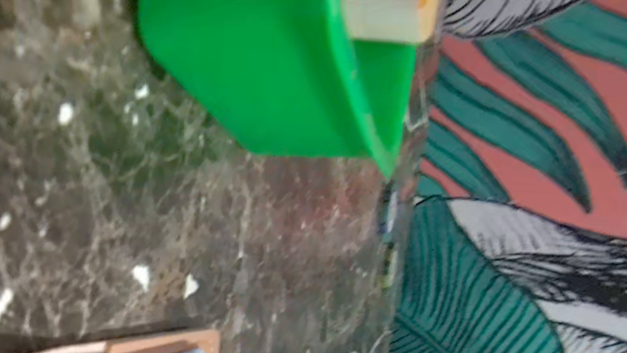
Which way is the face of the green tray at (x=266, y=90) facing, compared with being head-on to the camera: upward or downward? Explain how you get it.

Normal (right, down, forward): (-0.26, 0.94, -0.22)
Result: Downward.

